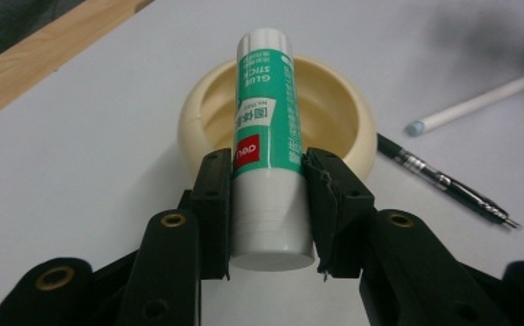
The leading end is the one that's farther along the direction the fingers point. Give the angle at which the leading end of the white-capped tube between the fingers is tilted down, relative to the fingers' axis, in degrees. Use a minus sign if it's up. -45
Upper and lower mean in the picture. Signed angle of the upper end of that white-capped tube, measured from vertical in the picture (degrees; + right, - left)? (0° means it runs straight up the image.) -1
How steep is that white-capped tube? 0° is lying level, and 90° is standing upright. 2 degrees.
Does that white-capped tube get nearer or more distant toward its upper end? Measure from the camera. More distant.
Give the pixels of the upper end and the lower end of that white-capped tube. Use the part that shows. [266, 28] and [268, 269]
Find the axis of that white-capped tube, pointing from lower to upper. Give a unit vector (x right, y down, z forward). (0.00, -0.89, 0.46)
